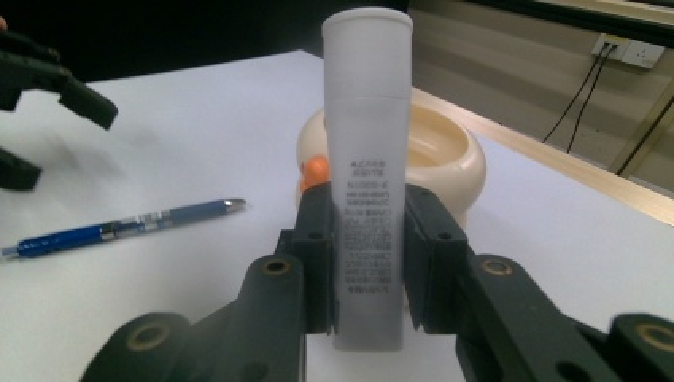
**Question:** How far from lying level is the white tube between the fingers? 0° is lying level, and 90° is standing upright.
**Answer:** 57 degrees

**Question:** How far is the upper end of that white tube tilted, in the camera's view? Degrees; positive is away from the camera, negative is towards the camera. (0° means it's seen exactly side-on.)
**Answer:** -4

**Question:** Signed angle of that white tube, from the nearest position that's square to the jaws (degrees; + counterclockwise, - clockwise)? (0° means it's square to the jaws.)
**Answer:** 1

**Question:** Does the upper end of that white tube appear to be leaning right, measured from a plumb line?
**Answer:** No

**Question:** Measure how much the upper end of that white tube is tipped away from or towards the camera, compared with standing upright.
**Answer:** 32 degrees away from the camera

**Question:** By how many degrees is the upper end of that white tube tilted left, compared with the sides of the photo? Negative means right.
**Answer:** 0

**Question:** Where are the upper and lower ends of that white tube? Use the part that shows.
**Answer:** x=368, y=8 and x=369, y=350

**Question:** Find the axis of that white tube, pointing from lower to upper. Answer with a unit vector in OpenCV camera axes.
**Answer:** (-0.01, -1.00, -0.09)

